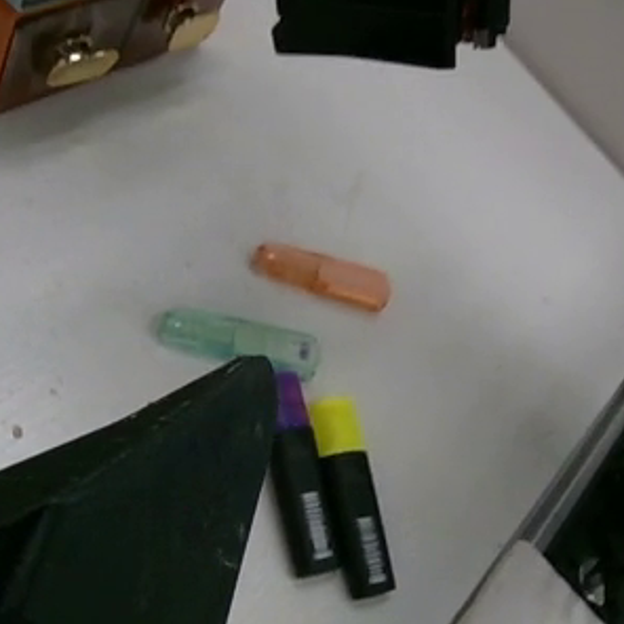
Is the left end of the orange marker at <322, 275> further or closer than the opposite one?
closer

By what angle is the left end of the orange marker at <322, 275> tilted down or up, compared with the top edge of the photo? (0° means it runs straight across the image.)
16 deg up

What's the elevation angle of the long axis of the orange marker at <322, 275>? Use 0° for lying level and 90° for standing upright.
3 deg

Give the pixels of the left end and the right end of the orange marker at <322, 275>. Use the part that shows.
<252, 254> and <390, 295>

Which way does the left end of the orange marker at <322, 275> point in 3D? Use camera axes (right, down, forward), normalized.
[-0.93, -0.26, -0.26]

